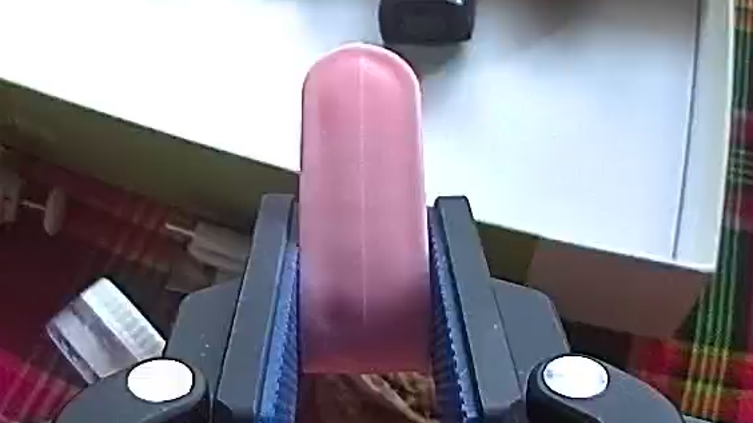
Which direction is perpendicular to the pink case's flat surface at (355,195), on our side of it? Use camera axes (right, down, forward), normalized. [-0.08, -0.21, -0.97]
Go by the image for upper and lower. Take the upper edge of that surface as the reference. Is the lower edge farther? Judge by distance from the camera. No
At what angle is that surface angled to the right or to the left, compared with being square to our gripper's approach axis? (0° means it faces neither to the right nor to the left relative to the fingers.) Left by 8 degrees
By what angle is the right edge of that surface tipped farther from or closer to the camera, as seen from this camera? Closer by 6 degrees
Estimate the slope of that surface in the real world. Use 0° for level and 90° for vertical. 19 degrees
